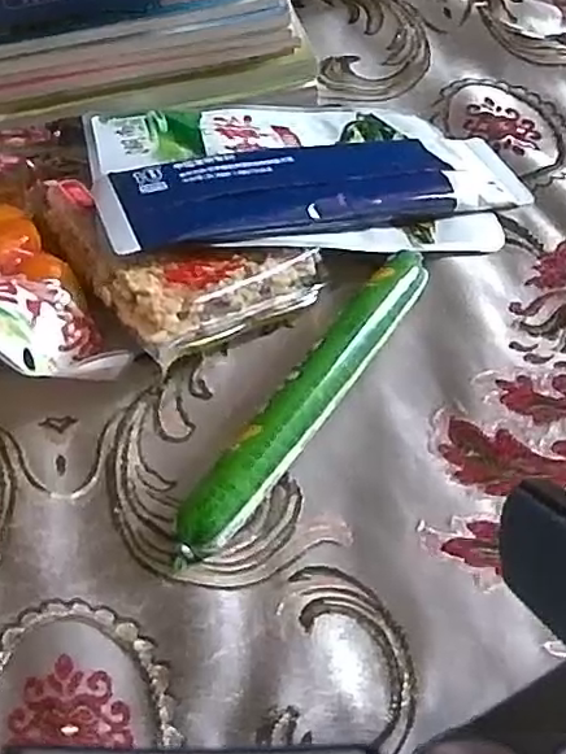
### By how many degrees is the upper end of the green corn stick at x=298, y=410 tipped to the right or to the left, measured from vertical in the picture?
to the right by 38°

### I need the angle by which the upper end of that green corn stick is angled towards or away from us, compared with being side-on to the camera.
away from us by 31°

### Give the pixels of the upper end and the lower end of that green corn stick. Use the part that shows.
x=418, y=254 and x=174, y=562

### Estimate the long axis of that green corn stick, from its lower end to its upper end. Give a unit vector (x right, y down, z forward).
[0.55, -0.67, 0.50]

